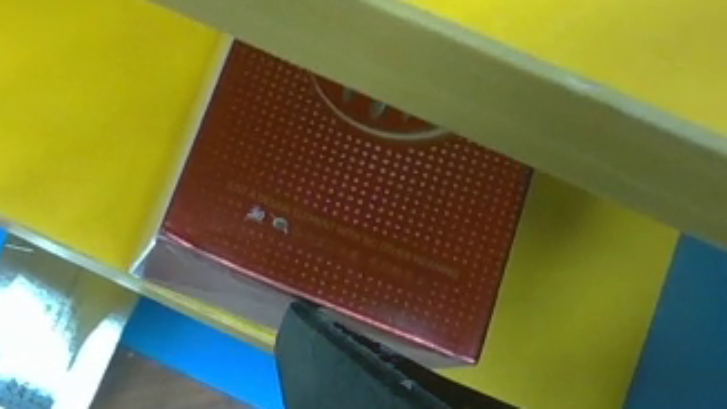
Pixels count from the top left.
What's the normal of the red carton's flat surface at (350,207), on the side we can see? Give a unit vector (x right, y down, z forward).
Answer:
x=0.30, y=-0.28, z=-0.91
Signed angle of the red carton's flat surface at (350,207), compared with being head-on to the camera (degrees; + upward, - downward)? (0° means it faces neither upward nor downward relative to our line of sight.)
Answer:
17
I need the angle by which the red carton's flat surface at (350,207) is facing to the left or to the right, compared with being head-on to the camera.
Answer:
17 degrees to the right
